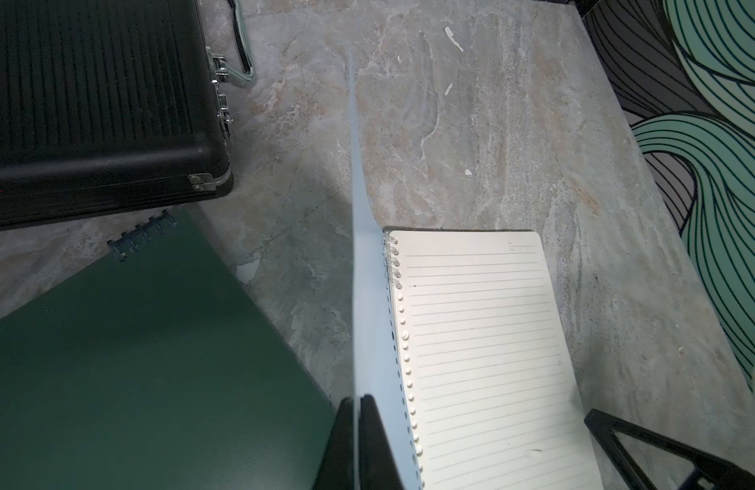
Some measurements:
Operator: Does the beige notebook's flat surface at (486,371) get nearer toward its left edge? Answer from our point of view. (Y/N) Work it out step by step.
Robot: Normal (right, down, forward): x=0.32, y=-0.27, z=-0.91
Result: Y
